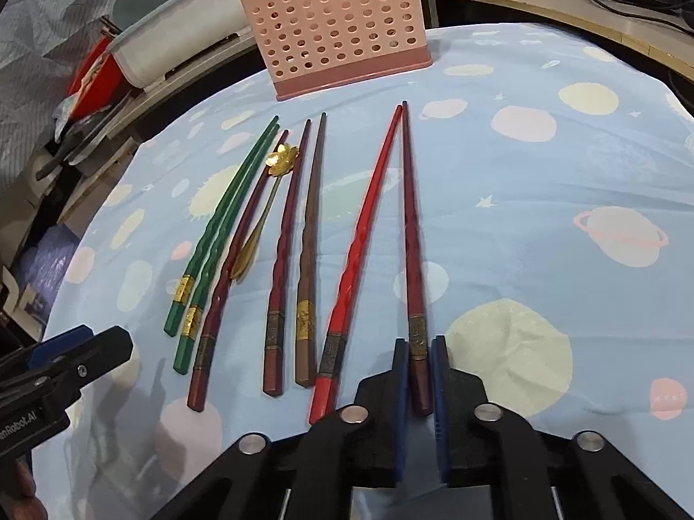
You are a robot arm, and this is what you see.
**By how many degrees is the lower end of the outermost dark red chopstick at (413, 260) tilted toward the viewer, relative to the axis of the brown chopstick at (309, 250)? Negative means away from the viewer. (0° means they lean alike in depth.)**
0

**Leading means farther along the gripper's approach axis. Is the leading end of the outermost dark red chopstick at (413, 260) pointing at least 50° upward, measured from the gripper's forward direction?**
Nope

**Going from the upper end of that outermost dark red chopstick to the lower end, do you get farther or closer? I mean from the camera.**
Closer

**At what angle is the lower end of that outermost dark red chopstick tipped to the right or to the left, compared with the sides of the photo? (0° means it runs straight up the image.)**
Right by 3°

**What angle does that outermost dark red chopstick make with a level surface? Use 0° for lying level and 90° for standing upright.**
2°

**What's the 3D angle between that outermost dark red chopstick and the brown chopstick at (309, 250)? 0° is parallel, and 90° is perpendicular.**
7°

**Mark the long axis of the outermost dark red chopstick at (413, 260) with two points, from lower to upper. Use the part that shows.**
(423, 417) and (404, 102)

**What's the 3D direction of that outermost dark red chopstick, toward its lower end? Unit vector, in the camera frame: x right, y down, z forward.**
[-0.08, 0.77, -0.63]

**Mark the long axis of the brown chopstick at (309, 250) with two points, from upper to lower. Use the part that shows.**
(324, 113) and (307, 387)

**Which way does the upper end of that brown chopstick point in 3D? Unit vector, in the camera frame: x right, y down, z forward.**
[-0.03, -0.75, 0.66]

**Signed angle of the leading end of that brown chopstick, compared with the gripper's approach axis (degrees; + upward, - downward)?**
37

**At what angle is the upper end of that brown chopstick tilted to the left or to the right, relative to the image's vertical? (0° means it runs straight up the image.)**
Right by 4°

